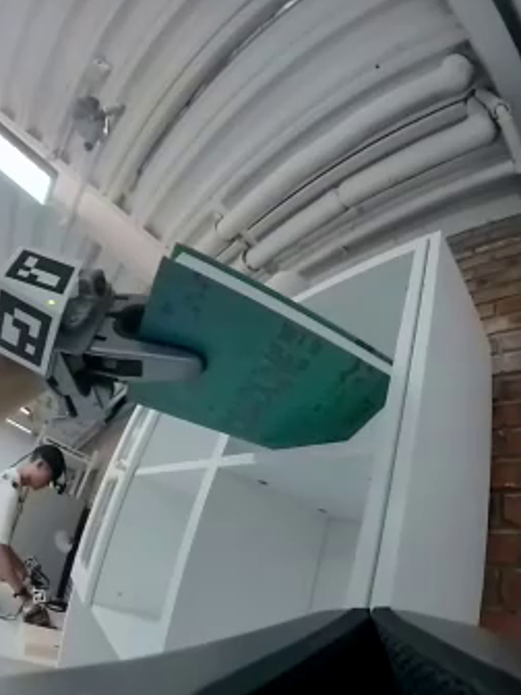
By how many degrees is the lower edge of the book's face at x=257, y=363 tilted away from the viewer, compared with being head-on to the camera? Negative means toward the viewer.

34

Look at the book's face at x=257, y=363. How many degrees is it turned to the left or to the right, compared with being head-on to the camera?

13° to the left

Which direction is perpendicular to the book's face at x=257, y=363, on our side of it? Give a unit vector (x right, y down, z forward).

x=-0.18, y=0.51, z=-0.84

